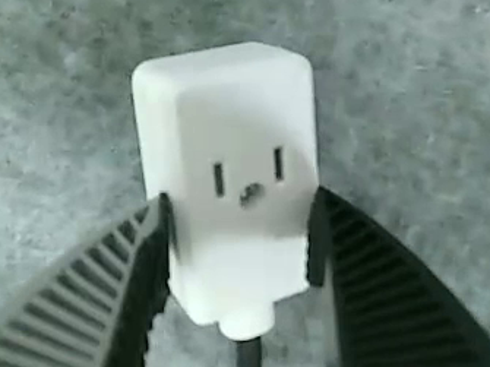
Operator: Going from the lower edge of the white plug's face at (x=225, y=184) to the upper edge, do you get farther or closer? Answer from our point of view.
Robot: closer
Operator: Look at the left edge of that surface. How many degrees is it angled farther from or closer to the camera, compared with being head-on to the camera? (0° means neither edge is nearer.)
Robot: 18° closer
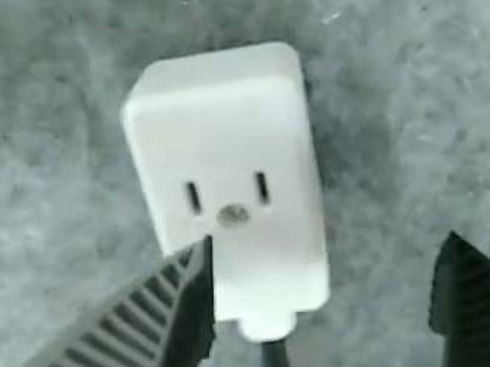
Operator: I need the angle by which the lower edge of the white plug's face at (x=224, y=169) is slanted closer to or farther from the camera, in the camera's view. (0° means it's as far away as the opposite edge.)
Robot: 27° farther
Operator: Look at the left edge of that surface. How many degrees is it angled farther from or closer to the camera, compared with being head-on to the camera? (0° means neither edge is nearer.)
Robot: 6° farther
